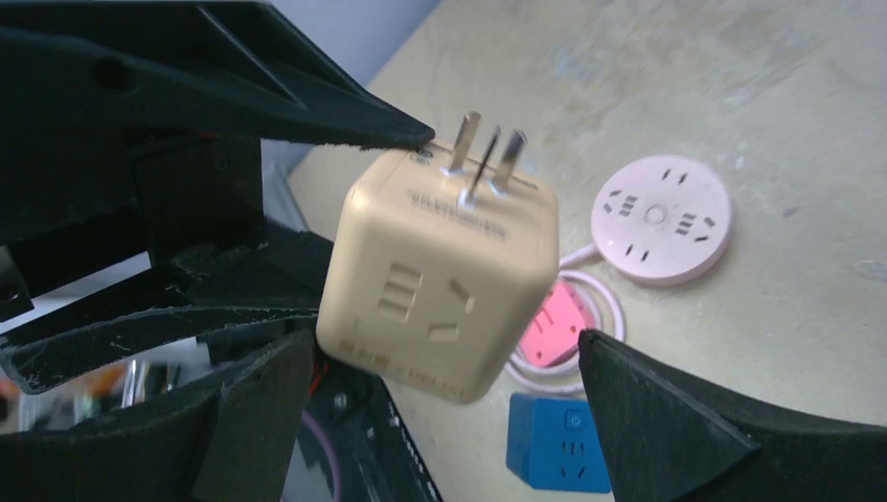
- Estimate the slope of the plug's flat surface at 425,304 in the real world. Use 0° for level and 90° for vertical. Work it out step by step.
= Normal (right, down, forward): (-0.18, 0.47, -0.86)
Up: (-0.53, -0.27, -0.80)
Result: 49 degrees
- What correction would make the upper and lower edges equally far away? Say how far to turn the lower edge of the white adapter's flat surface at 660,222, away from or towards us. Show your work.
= Normal (right, down, forward): (-0.54, -0.27, -0.80)
Result: Turn it away from us by 19 degrees
